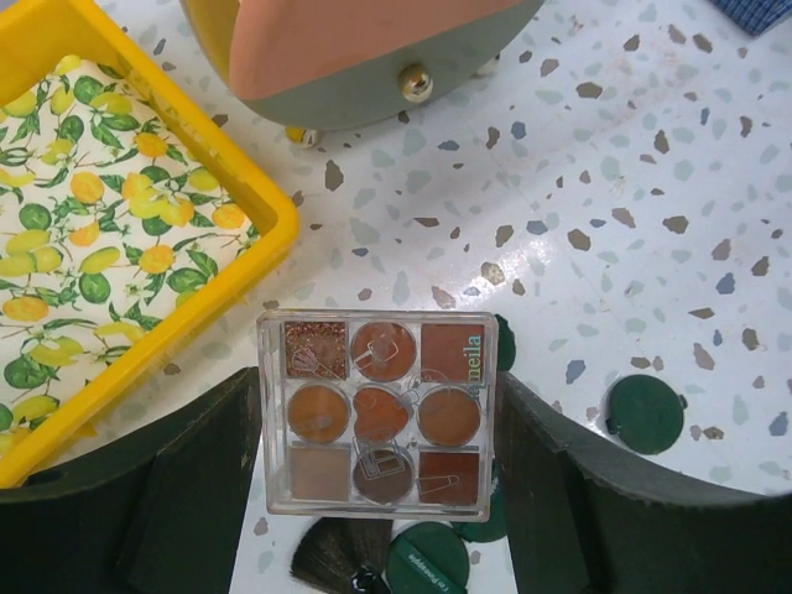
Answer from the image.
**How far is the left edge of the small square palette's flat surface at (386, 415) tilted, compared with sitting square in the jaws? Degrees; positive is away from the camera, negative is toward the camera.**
4

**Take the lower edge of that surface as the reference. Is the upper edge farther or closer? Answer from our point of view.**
closer

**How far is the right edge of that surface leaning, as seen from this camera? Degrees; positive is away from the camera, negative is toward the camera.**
-5

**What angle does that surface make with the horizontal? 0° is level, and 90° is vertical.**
23°

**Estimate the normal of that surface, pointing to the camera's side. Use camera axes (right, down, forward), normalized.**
x=-0.06, y=0.14, z=-0.99

